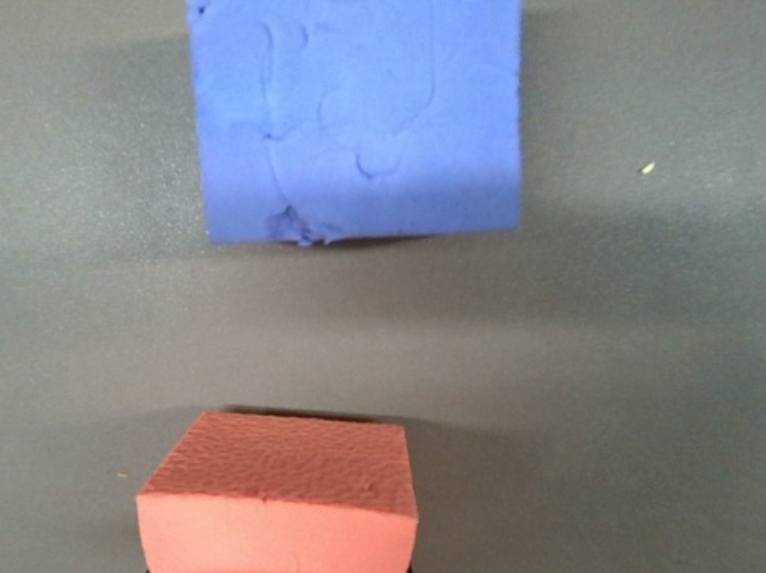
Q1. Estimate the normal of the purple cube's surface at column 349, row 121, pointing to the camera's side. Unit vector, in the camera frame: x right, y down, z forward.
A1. x=0.06, y=0.12, z=-0.99

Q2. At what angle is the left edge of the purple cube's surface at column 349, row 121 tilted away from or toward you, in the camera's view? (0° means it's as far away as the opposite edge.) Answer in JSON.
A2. {"direction": "none", "degrees": 0}

